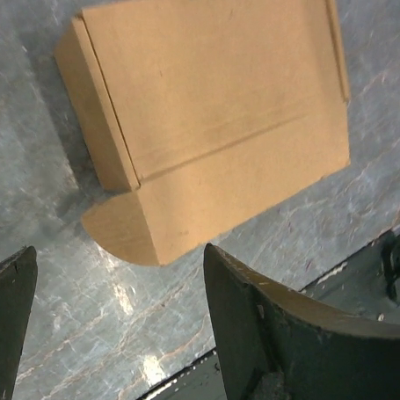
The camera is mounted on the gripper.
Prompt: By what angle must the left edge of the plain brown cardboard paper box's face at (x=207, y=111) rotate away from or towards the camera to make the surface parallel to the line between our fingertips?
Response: turn it 23 deg away from the camera

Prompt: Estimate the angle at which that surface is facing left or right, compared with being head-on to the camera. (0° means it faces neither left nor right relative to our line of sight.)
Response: 37 deg right

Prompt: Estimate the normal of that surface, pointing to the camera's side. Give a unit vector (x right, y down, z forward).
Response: [0.58, 0.06, -0.81]

